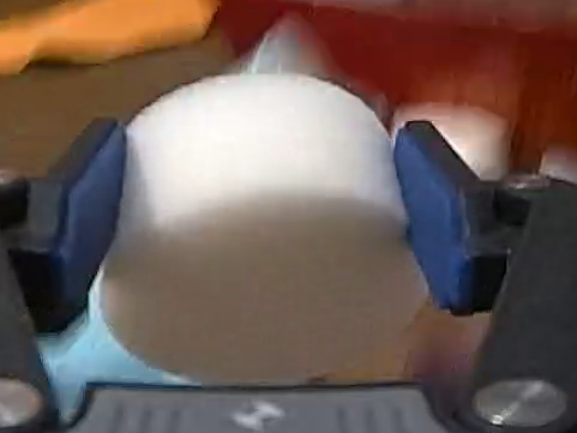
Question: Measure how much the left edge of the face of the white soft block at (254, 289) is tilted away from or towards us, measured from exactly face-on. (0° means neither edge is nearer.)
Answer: 2° towards us

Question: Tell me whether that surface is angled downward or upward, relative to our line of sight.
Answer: downward

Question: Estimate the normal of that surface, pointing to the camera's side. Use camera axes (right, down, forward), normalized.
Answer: (0.06, 0.63, -0.78)

